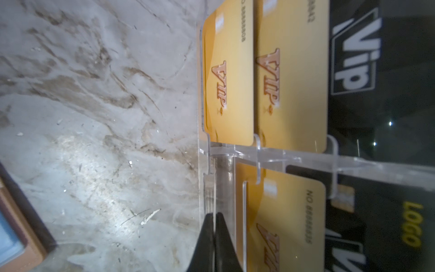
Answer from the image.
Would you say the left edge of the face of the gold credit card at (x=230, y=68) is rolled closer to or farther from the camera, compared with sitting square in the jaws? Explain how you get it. Normal (right, down, forward): (-0.71, 0.03, -0.70)
Line between the fingertips: (1.00, 0.01, 0.01)
Result: farther
